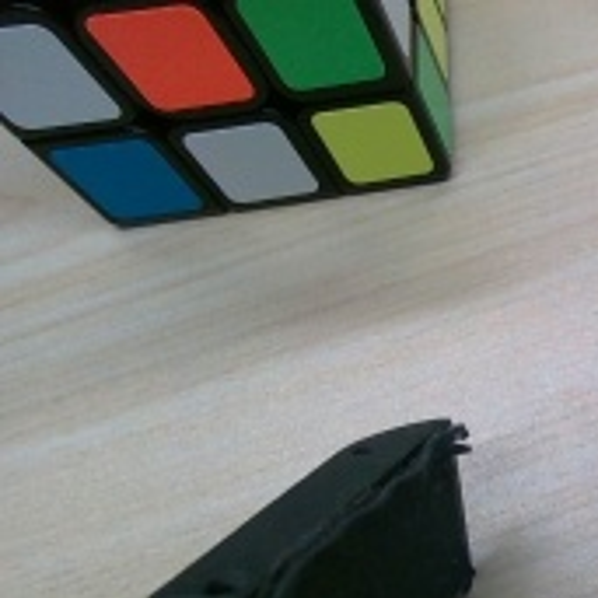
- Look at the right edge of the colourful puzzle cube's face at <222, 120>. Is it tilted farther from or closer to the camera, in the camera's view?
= Closer to the camera.
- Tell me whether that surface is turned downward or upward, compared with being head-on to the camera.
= Downward.
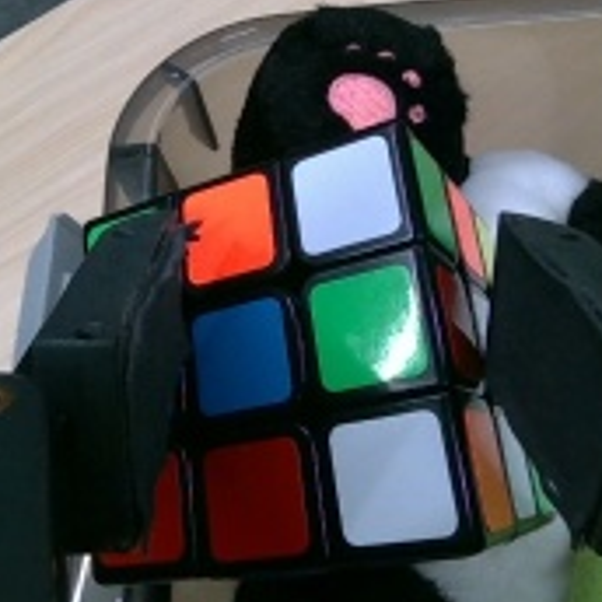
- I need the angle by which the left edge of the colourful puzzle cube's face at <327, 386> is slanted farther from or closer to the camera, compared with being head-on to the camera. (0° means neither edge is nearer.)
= 23 deg farther from the camera.
